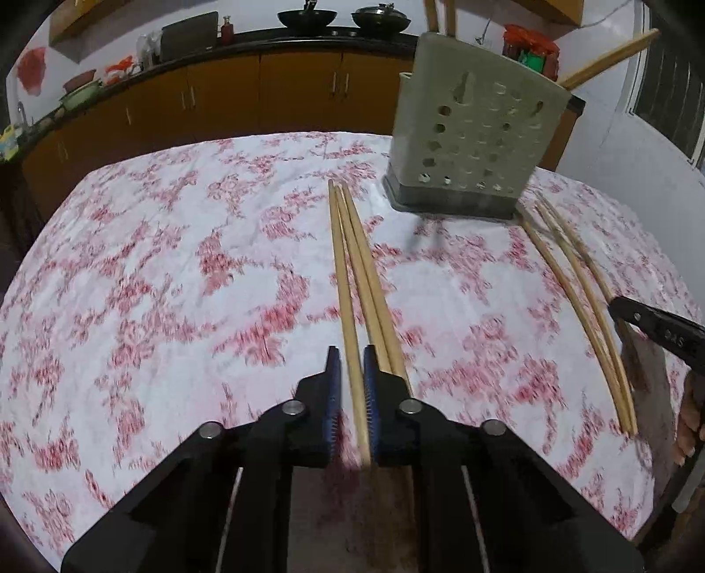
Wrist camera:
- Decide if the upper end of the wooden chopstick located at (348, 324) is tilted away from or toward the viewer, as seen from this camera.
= Away from the viewer.
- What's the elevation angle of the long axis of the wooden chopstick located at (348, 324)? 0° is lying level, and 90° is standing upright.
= 0 deg.
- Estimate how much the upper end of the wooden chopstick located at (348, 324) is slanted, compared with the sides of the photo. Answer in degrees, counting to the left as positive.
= 7
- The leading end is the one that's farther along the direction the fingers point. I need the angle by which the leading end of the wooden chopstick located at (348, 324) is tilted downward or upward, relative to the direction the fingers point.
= Upward by 38 deg.
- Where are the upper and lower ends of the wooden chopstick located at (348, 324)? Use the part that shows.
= (330, 180) and (367, 467)
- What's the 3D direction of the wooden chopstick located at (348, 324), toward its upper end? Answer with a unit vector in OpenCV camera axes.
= [-0.12, -0.79, 0.60]
